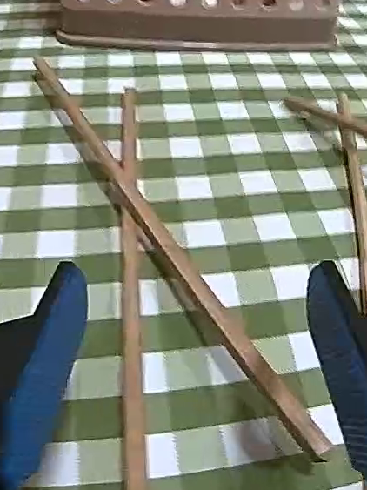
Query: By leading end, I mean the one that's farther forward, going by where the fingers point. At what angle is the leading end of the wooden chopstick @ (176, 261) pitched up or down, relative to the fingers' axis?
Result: 21° up
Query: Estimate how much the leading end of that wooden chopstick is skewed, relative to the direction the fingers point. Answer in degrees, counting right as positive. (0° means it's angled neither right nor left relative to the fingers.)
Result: -32
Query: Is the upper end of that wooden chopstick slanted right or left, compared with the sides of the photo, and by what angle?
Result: 36° left
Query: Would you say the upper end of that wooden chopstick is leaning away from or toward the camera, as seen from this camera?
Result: away from the camera
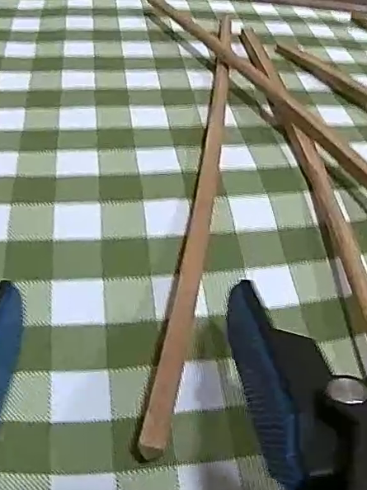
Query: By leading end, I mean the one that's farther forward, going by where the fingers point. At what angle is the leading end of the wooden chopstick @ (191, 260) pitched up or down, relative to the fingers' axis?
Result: 26° up
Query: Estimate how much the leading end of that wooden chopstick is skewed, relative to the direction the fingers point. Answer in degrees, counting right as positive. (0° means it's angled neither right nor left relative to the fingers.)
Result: 15
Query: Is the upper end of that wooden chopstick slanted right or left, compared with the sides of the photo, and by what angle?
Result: 11° right
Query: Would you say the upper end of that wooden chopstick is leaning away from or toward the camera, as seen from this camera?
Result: away from the camera
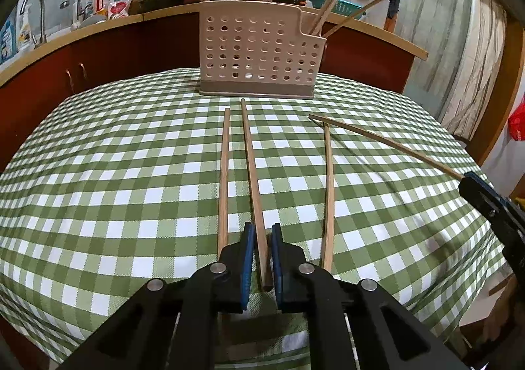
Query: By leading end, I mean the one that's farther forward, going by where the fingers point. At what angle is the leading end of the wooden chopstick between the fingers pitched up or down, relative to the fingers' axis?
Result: 31° up
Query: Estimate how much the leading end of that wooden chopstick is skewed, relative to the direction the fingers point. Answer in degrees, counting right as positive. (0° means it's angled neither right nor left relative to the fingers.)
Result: -8
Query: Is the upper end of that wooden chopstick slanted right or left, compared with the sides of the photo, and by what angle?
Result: 8° left
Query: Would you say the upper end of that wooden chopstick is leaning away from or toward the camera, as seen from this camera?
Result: away from the camera
